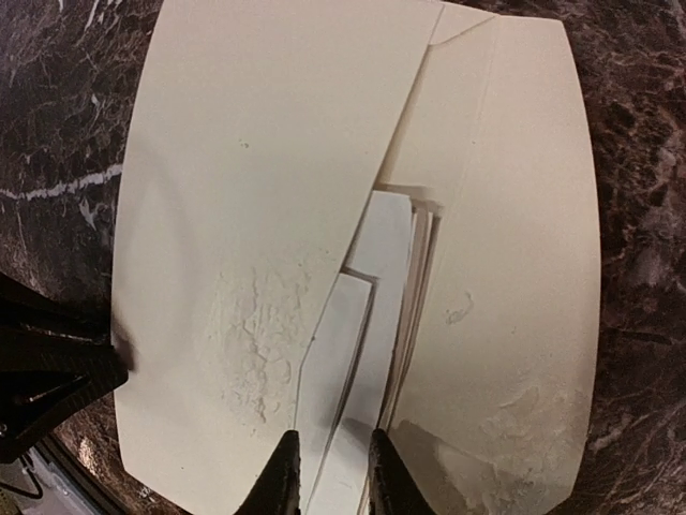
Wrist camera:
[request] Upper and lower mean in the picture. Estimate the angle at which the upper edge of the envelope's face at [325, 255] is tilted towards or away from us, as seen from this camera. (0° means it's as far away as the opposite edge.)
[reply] Towards by 7 deg
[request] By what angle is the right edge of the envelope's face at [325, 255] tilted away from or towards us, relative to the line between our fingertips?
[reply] Towards by 20 deg
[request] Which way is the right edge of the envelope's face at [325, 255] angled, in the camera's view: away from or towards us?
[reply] Towards
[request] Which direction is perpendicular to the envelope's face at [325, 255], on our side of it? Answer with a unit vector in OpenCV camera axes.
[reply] [-0.32, 0.11, -0.94]
